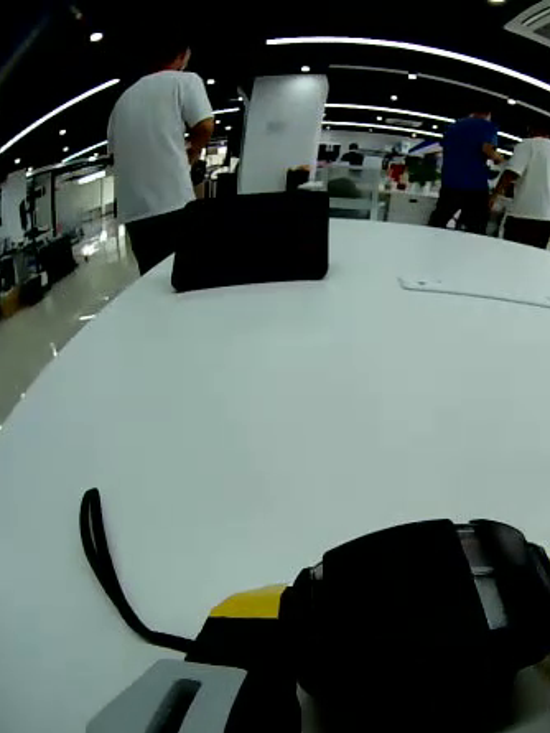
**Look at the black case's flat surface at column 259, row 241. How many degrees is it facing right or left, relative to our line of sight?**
left by 8°

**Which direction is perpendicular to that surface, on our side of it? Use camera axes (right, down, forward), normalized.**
x=-0.09, y=-0.01, z=-1.00

